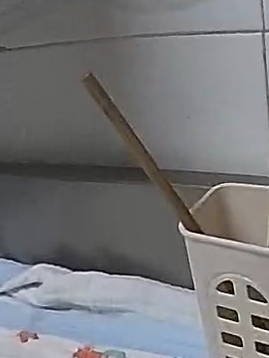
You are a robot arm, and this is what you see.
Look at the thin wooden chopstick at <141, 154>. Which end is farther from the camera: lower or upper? The lower end.
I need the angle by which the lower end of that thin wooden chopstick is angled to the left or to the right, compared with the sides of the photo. To the right by 35°.
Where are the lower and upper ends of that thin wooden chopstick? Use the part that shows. <198, 234> and <84, 74>
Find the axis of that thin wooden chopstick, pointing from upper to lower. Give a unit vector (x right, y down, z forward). (0.55, 0.74, 0.38)
